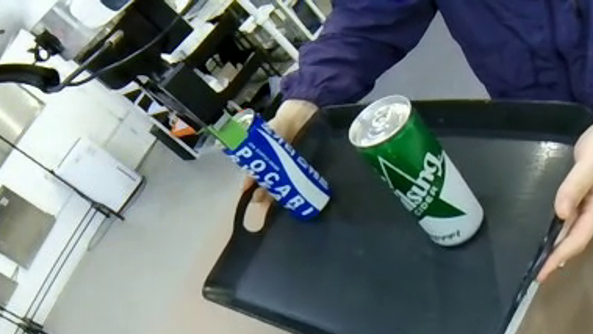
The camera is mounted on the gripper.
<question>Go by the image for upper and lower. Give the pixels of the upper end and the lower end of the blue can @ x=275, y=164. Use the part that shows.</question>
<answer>x=229, y=119 and x=319, y=211</answer>
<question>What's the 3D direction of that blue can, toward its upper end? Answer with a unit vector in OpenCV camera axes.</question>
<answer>x=-0.54, y=-0.59, z=-0.60</answer>
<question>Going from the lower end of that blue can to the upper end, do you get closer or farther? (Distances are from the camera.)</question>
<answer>closer</answer>
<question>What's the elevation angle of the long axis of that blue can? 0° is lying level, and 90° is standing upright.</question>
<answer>82°</answer>
